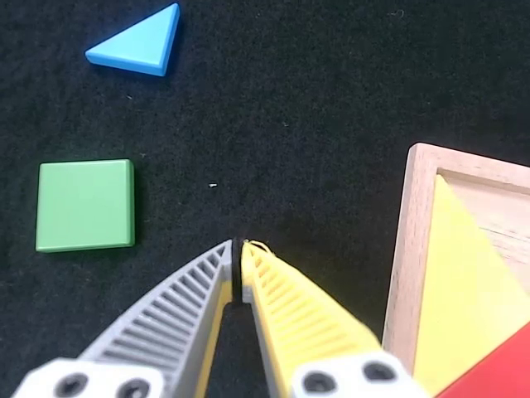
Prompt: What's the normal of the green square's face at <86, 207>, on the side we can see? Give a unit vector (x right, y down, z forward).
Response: x=0.08, y=-0.22, z=-0.97

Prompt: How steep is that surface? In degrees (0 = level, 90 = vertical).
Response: 0 deg.

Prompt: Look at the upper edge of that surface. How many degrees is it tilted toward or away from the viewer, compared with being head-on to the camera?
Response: 12 deg away.

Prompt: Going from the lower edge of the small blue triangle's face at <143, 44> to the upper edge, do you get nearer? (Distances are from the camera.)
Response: No.

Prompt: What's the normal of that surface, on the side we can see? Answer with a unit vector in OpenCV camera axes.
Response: x=0.09, y=-0.26, z=-0.96

